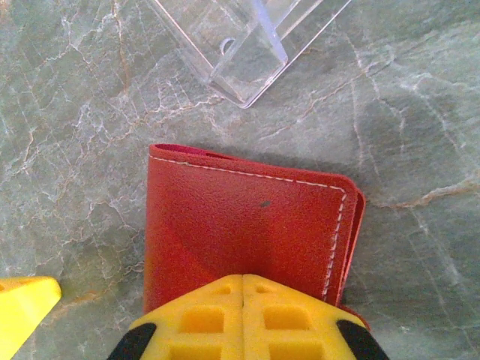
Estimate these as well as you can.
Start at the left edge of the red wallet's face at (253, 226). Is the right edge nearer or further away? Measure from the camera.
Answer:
Nearer
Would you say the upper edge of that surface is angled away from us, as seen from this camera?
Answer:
No
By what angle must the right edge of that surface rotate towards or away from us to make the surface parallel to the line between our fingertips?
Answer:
Turn it 18 deg away from us
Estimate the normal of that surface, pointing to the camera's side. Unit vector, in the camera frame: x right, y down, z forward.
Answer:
(-0.33, 0.12, -0.94)
